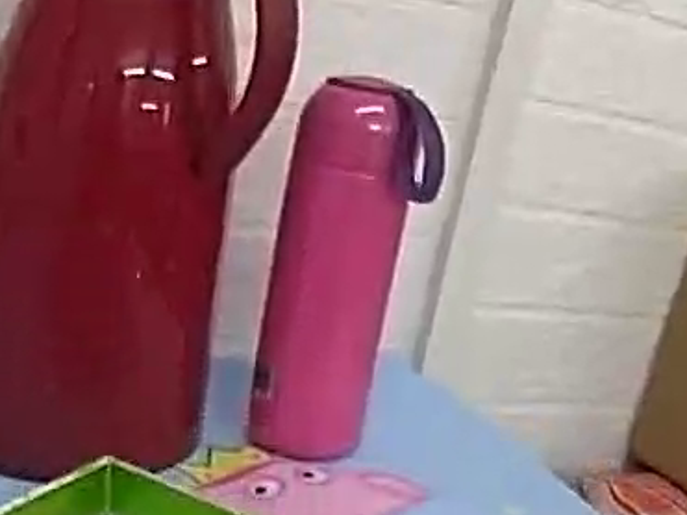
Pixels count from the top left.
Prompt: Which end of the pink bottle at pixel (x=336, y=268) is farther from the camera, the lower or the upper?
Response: The lower end

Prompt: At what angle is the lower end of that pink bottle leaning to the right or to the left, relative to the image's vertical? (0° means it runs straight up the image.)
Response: 13° to the left

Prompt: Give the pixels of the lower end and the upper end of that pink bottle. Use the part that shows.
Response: (x=295, y=459) and (x=383, y=80)

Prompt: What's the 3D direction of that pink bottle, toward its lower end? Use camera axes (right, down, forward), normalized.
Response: [-0.20, 0.94, 0.27]

